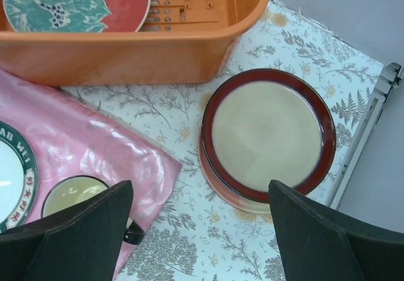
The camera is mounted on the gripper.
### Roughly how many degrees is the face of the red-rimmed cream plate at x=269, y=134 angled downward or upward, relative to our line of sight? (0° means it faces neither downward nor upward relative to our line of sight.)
13 degrees upward

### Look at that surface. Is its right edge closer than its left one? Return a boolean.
False

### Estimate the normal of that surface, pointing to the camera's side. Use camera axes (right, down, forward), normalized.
[0.08, -0.19, -0.98]

